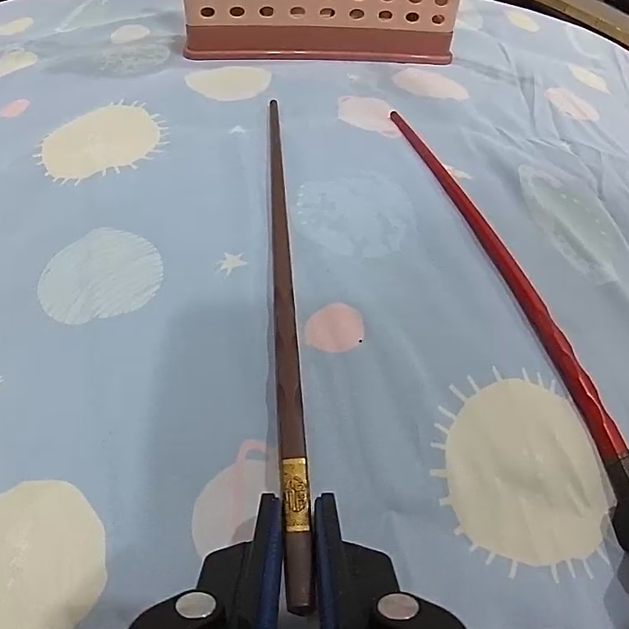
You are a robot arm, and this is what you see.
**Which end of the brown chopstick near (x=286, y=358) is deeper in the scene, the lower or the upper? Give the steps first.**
Ends: upper (x=272, y=100); lower (x=303, y=615)
Axis, lower to upper (right, down, forward): x=-0.08, y=-0.76, z=0.65
Result: Upper

